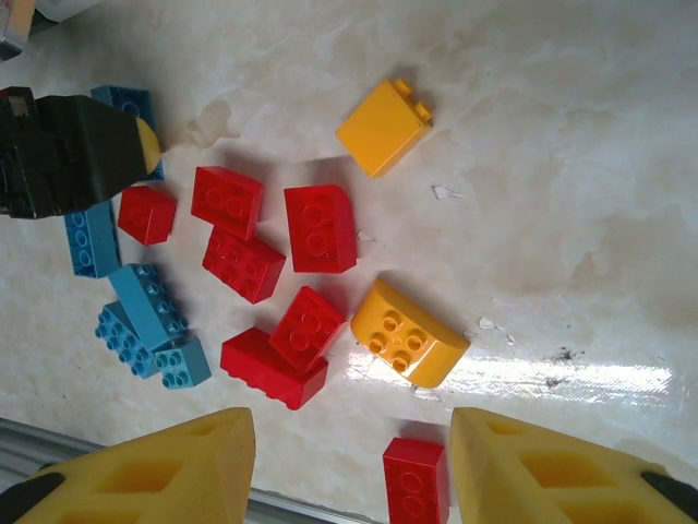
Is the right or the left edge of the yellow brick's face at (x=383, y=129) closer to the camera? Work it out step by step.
Normal (right, down, forward): x=-0.46, y=0.21, z=-0.86
Result: Right
